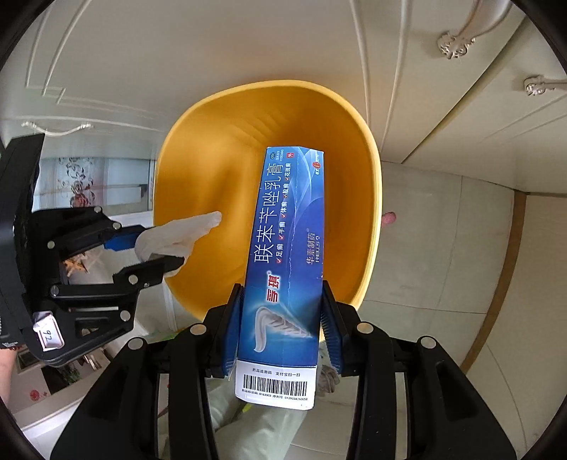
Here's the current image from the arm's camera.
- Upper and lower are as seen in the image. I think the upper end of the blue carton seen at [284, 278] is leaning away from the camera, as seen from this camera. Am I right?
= yes
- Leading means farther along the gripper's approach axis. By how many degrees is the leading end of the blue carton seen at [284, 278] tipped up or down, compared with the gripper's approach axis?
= 57° up
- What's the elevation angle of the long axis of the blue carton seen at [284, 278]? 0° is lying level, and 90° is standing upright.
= 29°
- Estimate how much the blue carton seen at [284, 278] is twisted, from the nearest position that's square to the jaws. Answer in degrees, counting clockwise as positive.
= 5
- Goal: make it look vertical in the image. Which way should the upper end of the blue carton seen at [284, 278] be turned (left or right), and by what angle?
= turn it 5° left
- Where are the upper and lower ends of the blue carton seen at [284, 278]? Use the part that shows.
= [294, 146] and [273, 409]
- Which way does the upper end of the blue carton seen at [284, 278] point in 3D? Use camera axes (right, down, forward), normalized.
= [0.08, -0.94, 0.33]
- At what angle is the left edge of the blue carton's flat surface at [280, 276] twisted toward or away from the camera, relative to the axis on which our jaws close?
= 3° away from the camera
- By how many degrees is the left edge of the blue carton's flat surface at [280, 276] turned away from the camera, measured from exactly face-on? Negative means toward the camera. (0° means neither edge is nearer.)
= 3
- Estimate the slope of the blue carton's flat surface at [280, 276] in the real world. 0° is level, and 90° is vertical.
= 34°
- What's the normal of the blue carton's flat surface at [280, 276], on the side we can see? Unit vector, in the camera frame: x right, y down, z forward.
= [-0.04, -0.34, -0.94]
